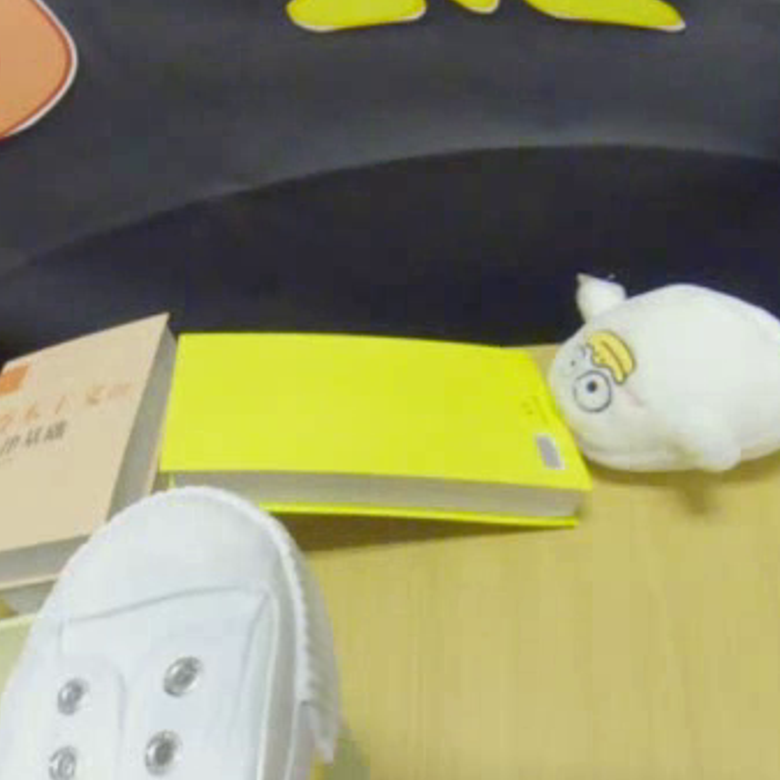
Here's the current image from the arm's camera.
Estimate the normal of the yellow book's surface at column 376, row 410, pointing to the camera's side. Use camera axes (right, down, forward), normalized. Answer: (0.14, -0.79, -0.60)
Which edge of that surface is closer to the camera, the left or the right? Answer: Left
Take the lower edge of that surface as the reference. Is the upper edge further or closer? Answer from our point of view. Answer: Further
